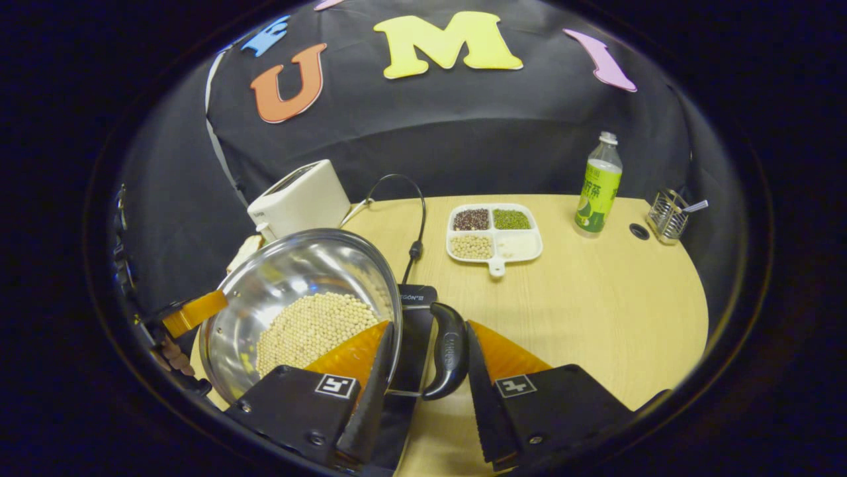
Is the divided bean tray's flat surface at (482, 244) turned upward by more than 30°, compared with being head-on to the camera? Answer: Yes
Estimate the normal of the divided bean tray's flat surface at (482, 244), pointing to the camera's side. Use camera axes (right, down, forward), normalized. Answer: (-0.19, -0.72, -0.66)
